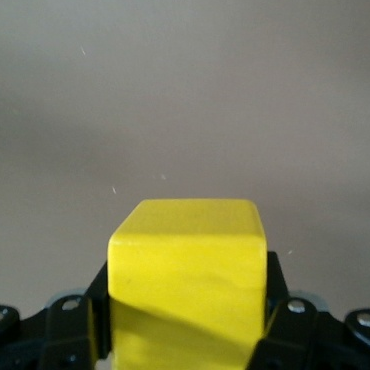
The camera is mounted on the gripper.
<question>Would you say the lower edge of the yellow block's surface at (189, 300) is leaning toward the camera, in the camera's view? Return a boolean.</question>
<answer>False</answer>
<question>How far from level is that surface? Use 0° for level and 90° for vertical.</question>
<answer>6°</answer>
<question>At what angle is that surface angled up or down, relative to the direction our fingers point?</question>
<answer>4° up</answer>
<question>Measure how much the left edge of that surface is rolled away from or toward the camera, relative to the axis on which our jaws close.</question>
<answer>1° toward the camera</answer>
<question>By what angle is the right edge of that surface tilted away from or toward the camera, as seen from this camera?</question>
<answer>4° toward the camera</answer>
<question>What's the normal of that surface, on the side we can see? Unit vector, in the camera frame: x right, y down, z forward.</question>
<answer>[-0.08, 0.19, -0.98]</answer>
